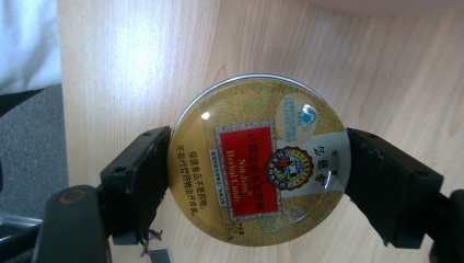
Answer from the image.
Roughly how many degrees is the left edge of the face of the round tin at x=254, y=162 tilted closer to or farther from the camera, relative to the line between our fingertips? 0°
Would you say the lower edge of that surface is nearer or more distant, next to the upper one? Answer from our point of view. More distant
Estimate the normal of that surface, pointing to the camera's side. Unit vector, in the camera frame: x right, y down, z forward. x=0.00, y=0.25, z=-0.97
